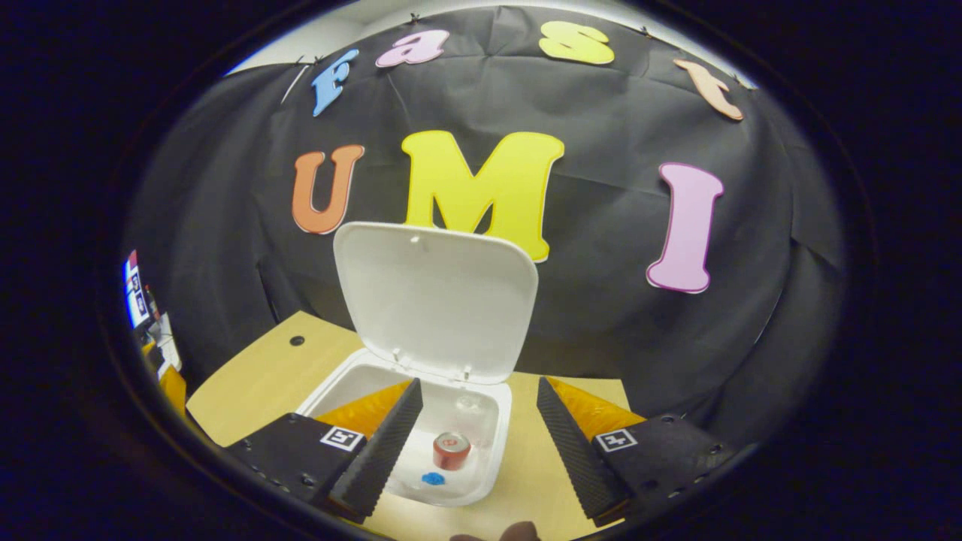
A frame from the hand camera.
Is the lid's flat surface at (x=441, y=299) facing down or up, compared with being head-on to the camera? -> down
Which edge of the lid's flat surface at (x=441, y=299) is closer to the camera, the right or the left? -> the right edge
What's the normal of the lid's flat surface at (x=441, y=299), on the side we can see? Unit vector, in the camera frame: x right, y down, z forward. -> [-0.19, 0.42, -0.89]
